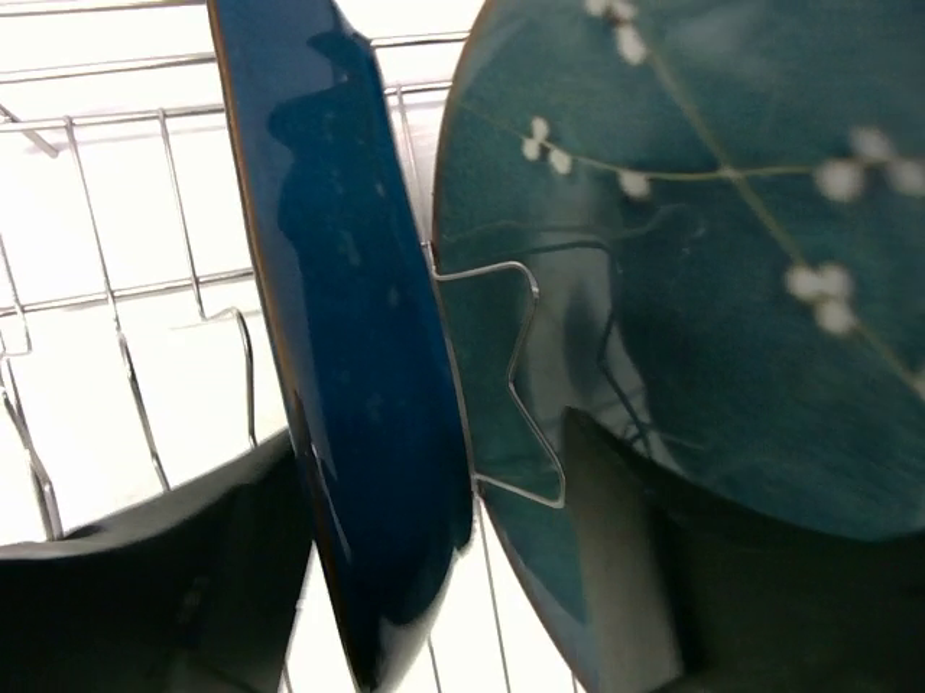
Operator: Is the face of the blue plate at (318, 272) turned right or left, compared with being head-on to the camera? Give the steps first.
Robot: Normal (right, down, forward): (0.71, -0.13, -0.70)
Result: Right.
